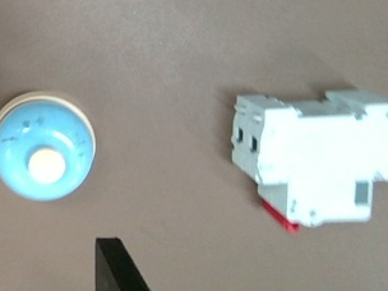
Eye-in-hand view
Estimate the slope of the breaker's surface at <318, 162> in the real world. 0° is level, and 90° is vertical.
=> 1 degree
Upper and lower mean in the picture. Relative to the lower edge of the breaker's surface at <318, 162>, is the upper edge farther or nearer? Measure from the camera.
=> Nearer
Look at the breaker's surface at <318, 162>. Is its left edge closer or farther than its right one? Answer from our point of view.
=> Closer
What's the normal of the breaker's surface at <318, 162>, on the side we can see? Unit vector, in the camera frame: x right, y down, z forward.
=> (0.31, 0.31, -0.90)
